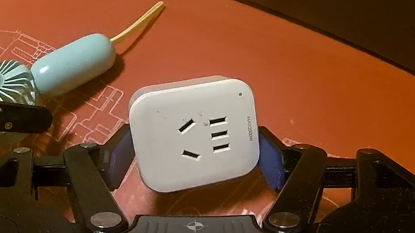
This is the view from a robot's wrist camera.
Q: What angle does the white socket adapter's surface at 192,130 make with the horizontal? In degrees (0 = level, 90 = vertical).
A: 41 deg
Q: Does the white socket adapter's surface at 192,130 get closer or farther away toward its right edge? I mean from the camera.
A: Farther away
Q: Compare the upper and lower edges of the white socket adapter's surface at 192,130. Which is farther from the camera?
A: The lower edge
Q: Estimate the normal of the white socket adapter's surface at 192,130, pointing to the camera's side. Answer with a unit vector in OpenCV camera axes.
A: (0.22, 0.17, -0.96)
